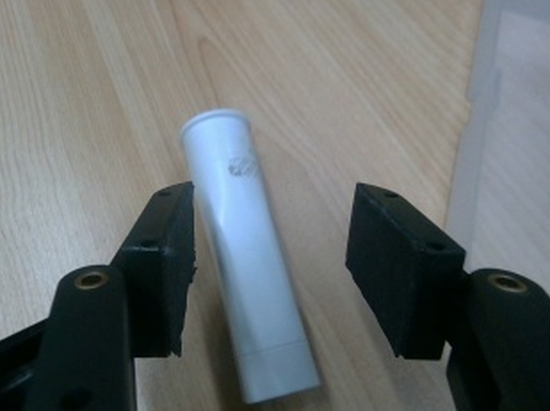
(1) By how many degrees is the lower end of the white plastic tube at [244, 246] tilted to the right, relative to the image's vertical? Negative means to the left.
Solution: 15
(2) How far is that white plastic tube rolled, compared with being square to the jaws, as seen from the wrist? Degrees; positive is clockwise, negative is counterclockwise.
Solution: -19
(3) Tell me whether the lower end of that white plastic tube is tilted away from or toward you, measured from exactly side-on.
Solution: toward me
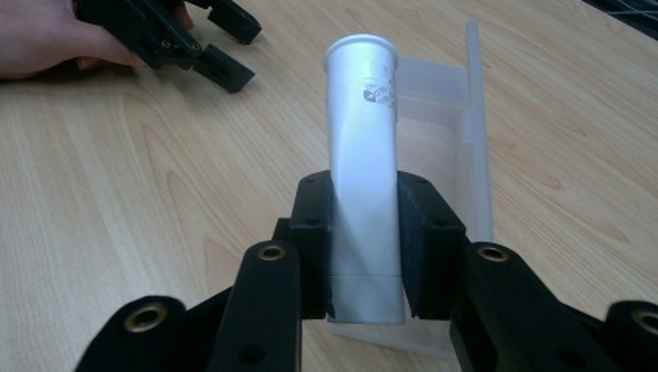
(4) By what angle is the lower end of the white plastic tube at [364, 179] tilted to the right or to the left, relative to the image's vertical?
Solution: 3° to the right
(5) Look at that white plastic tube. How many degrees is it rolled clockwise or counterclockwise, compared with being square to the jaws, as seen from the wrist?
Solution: 1° counterclockwise
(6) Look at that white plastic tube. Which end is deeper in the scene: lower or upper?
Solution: the upper end
